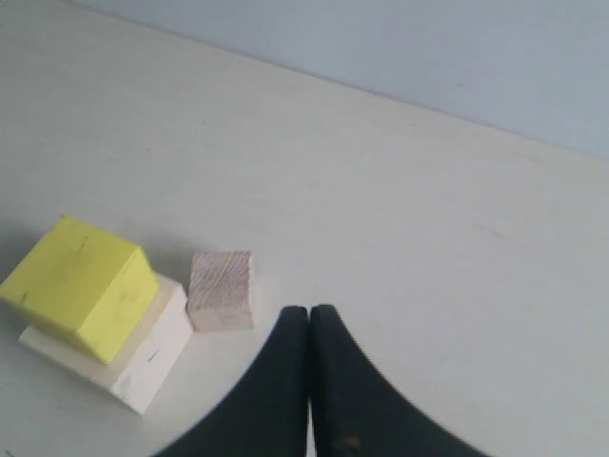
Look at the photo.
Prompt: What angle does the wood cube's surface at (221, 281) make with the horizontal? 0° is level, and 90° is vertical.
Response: 2 degrees

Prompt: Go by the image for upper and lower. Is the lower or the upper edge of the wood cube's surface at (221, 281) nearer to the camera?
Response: The lower edge

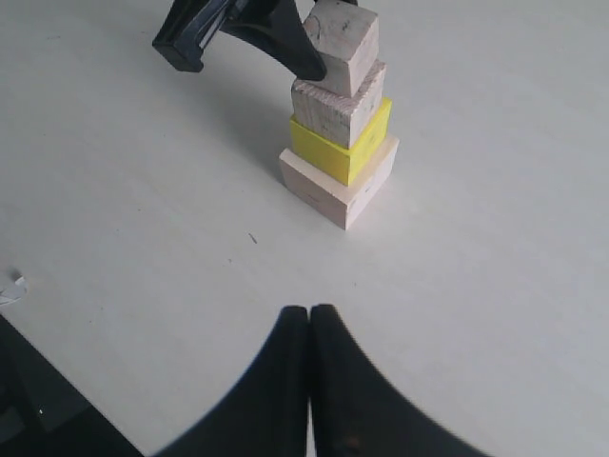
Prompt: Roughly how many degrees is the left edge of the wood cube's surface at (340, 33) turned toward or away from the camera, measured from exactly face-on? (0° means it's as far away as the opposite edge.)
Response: Away from the camera by 1 degree

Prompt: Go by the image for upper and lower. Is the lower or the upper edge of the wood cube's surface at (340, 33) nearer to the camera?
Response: The lower edge

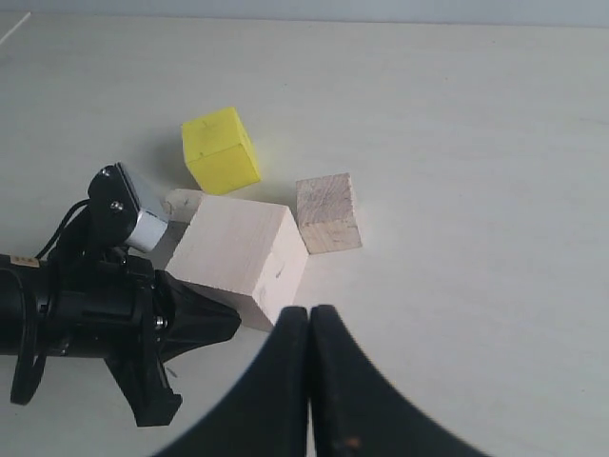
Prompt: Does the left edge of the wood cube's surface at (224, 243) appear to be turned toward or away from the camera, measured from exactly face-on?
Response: Away from the camera

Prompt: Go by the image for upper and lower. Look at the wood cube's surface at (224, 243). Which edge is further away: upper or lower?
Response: The upper edge

